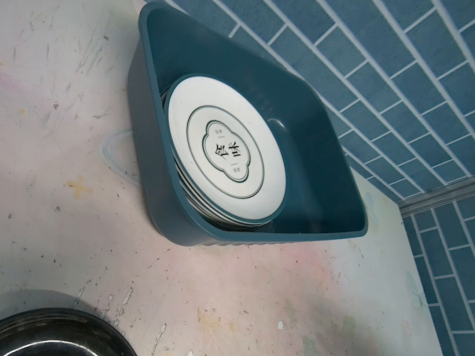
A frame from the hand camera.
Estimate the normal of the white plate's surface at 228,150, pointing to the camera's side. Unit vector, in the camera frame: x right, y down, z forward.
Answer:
x=0.68, y=-0.46, z=-0.57
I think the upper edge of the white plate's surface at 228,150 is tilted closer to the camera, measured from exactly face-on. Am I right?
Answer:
nope
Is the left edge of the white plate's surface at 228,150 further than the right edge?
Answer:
nope
